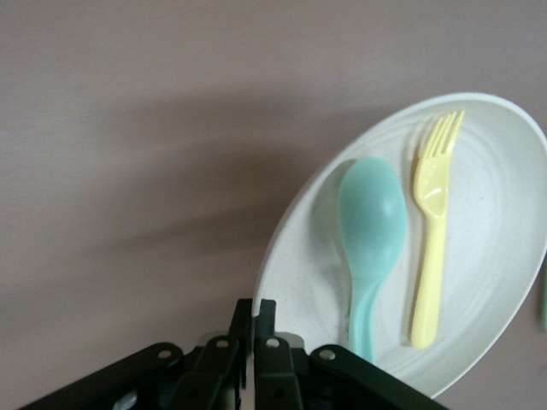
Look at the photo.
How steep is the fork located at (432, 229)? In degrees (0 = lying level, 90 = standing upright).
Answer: 7 degrees
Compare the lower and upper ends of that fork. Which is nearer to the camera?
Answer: the upper end
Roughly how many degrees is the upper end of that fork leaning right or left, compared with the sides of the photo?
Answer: 2 degrees right
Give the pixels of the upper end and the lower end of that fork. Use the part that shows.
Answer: (436, 112) and (427, 350)
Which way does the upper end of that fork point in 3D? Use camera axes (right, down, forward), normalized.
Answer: (-0.16, -0.90, -0.39)
